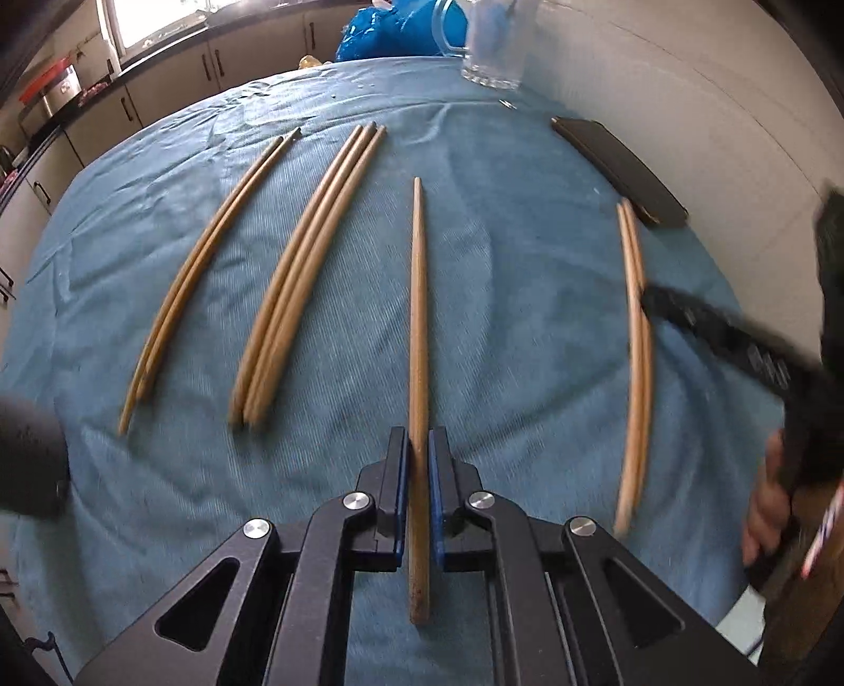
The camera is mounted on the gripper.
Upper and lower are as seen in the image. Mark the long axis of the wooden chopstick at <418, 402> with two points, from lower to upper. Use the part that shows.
<419, 624> and <418, 177>
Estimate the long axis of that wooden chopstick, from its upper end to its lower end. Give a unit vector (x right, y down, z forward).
(0.01, 0.90, -0.44)
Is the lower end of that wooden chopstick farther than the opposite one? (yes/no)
no
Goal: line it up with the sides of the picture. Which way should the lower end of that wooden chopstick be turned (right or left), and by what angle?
0°
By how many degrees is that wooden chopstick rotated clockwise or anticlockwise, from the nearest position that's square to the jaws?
0°
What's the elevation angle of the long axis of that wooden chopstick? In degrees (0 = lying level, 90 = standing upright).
1°
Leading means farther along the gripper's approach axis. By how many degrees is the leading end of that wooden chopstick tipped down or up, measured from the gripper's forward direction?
50° up
